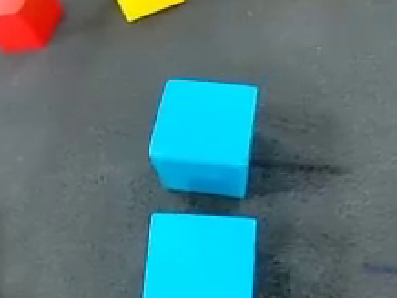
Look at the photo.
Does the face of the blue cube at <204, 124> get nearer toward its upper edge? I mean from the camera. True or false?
false
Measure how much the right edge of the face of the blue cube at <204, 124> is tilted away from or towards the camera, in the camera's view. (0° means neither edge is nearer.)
towards the camera by 5°
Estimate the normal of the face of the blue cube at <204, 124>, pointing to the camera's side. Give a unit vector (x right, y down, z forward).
[-0.09, -0.44, -0.89]
